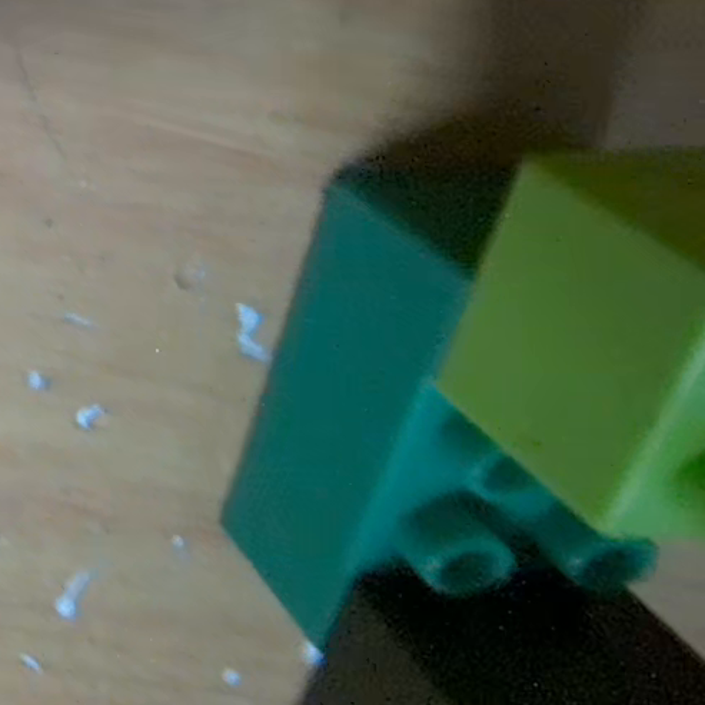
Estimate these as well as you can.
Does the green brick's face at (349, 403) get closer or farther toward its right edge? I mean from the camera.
Closer.

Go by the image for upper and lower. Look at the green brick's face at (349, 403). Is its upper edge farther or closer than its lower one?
Closer.

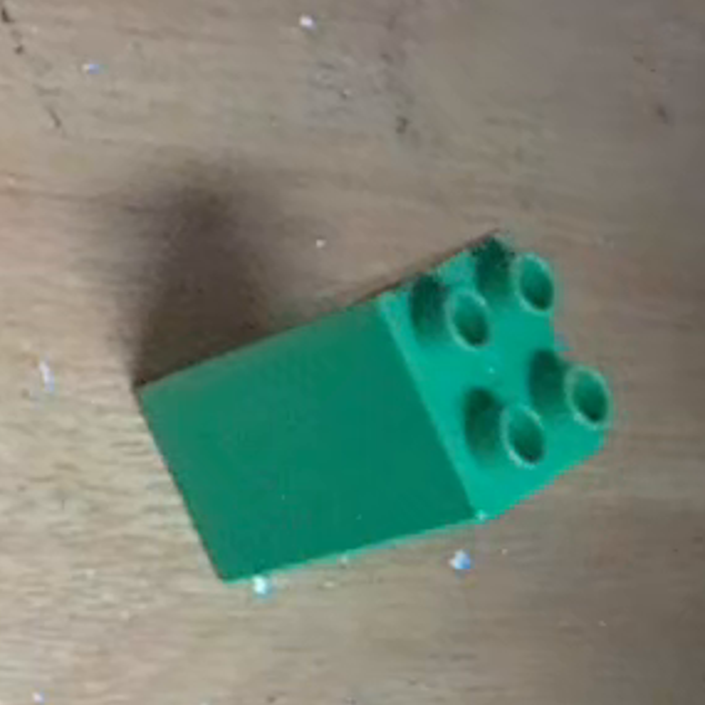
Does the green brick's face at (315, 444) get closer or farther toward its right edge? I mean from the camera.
Closer.

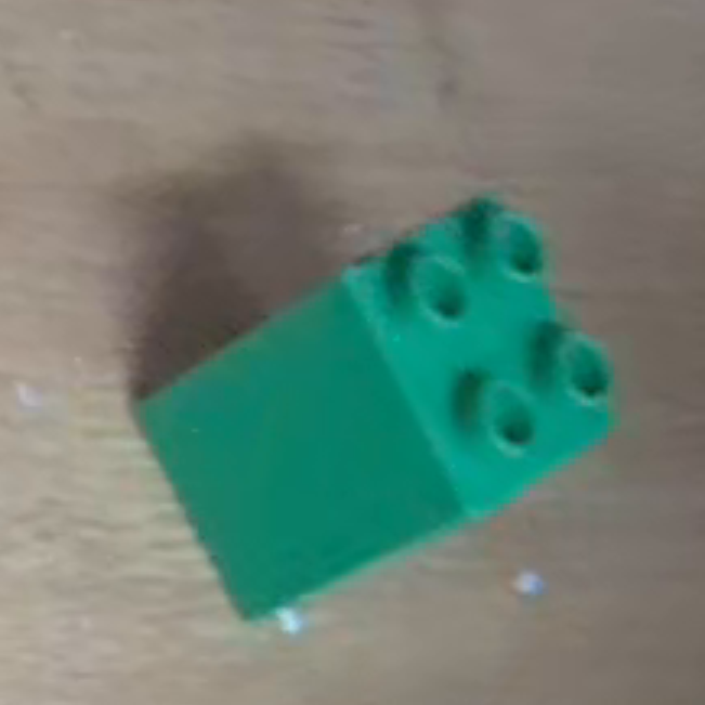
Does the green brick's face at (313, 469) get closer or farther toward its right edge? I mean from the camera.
Closer.

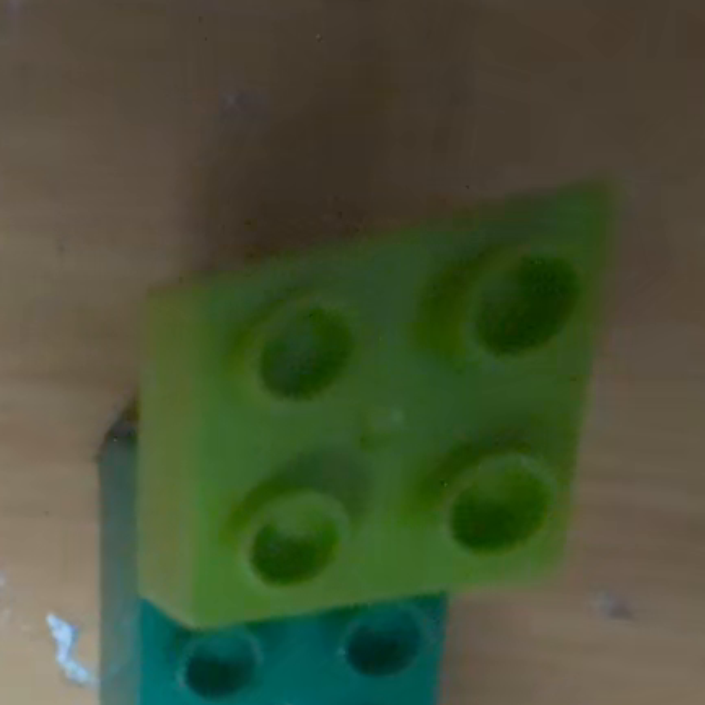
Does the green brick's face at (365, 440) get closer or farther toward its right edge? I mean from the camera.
Farther.

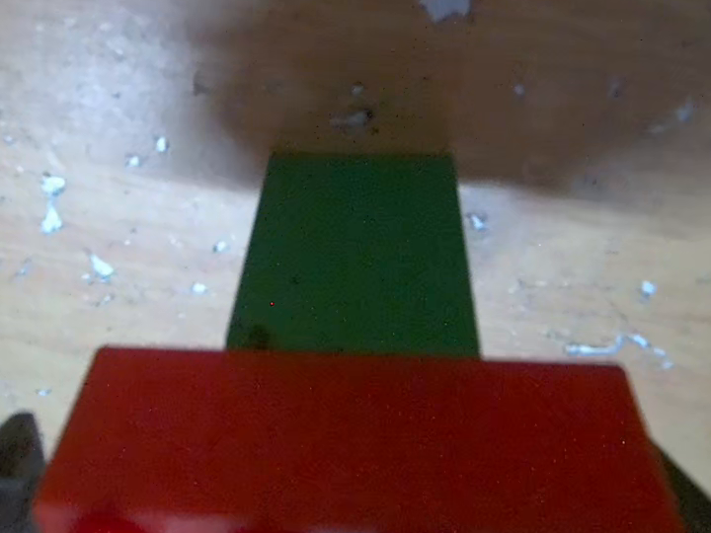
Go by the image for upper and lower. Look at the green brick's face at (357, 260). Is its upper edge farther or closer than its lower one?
Farther.

